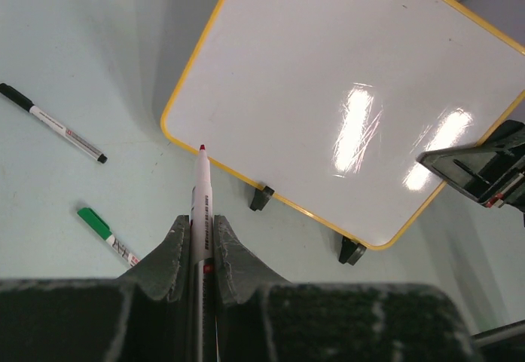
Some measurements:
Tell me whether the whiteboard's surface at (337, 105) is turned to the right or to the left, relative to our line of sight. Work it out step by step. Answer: Normal (right, down, forward): x=0.11, y=0.35, z=-0.93
Result: To the right
